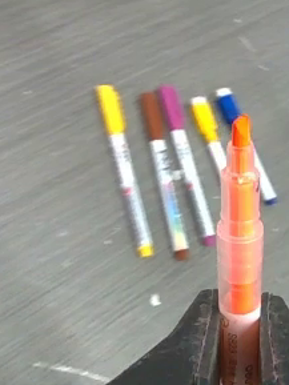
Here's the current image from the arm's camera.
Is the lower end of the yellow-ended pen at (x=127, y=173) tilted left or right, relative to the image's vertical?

Right

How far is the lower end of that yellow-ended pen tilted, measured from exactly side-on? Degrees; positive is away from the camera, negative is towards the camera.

-17

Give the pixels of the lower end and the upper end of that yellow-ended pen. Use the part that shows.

(x=147, y=256) and (x=105, y=84)

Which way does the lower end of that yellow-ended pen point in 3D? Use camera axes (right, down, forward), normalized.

x=0.23, y=0.94, z=-0.25

